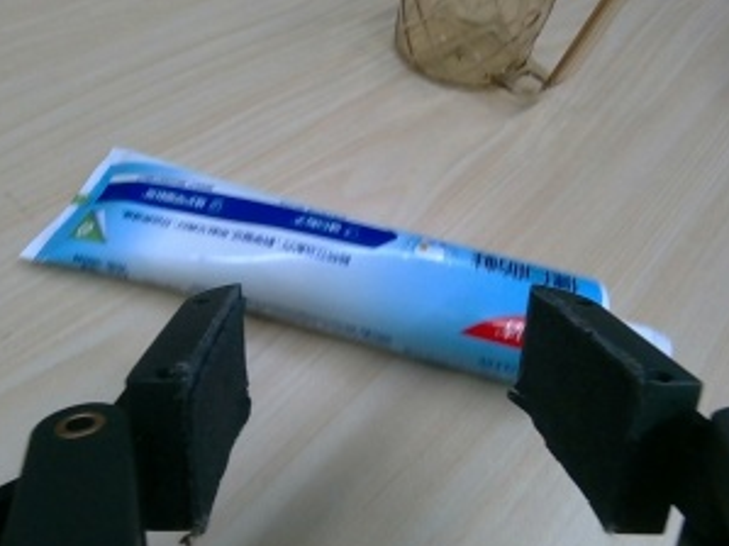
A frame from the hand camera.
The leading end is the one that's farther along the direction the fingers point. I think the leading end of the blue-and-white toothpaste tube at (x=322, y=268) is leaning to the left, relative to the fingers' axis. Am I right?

Yes

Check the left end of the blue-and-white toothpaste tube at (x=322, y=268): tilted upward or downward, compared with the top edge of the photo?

Up

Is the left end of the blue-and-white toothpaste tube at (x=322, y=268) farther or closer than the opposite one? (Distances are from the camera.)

Farther

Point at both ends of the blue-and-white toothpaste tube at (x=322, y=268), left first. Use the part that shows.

(x=40, y=184) and (x=593, y=349)

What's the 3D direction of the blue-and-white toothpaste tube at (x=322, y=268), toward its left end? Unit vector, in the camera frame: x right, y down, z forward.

(-0.95, -0.28, 0.15)

